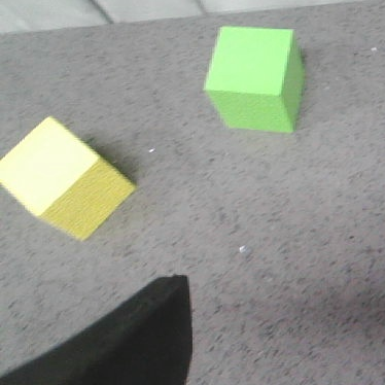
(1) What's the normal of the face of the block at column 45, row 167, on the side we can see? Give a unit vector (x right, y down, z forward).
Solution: (-0.32, -0.36, -0.88)
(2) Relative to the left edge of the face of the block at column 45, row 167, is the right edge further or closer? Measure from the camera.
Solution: Closer.
